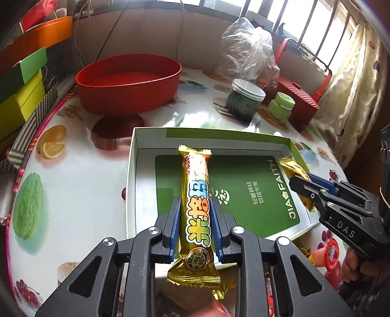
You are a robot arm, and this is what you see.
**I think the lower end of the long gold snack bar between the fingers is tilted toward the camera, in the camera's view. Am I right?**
Yes

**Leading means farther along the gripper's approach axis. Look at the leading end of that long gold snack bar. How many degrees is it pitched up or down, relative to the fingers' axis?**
32° up

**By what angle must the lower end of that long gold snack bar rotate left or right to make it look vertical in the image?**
Turn it 1° left

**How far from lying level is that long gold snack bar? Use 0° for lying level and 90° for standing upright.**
6°

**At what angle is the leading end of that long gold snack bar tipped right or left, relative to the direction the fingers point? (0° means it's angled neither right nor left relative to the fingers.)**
0°

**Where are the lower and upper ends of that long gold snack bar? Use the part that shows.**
(195, 288) and (193, 145)

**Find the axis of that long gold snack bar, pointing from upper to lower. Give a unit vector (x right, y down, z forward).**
(0.01, 0.71, -0.70)

